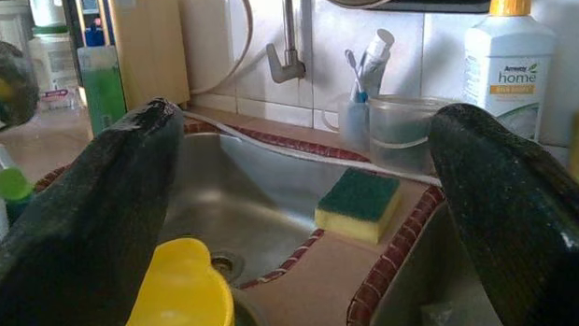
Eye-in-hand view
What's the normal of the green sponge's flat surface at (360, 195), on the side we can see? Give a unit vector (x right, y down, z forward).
(-0.06, -0.88, -0.48)
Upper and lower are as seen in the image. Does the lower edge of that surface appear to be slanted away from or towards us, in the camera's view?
Towards.
